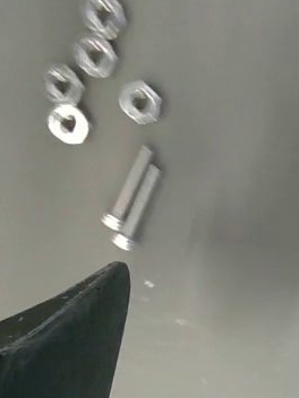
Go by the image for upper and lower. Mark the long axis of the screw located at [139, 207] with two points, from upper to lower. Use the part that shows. [156, 166] and [121, 248]
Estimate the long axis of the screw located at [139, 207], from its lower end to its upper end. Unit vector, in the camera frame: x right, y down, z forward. [0.38, -0.88, -0.28]
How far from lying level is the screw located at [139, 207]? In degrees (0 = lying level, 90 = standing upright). 0°.
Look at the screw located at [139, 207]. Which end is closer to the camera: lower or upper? The upper end.
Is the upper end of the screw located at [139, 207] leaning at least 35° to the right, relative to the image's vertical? No.
